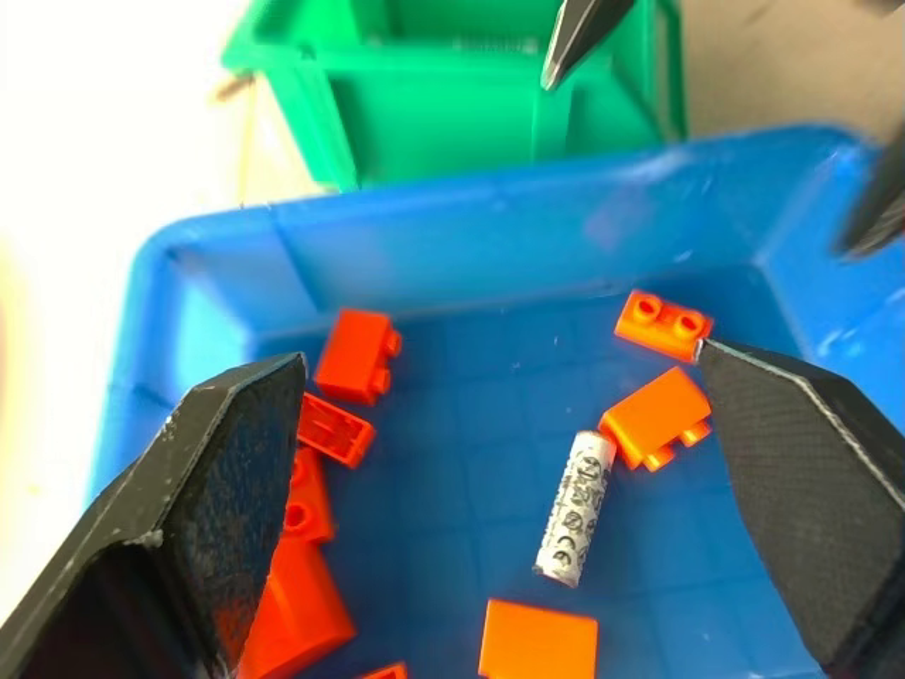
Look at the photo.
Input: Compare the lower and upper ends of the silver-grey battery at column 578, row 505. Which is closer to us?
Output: The lower end.
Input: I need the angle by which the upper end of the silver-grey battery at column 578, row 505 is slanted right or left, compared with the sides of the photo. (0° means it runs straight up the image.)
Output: 16 deg right.
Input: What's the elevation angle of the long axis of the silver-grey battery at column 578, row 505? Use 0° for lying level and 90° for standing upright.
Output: 2 deg.
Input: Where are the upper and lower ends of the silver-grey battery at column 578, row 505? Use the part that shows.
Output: column 599, row 433 and column 556, row 581
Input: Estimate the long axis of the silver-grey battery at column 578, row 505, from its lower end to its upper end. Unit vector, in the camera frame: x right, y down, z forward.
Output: [0.37, -0.81, 0.45]
